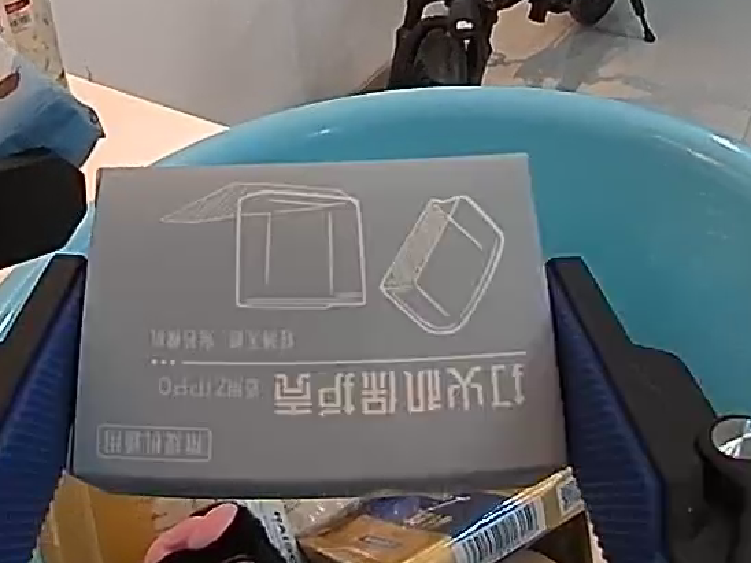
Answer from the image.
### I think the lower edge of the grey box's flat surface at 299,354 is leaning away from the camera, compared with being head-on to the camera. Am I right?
no

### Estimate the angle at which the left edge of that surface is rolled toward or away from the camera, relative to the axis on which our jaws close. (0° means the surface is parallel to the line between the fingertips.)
0 deg

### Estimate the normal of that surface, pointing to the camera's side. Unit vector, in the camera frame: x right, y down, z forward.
(0.06, -0.34, -0.94)

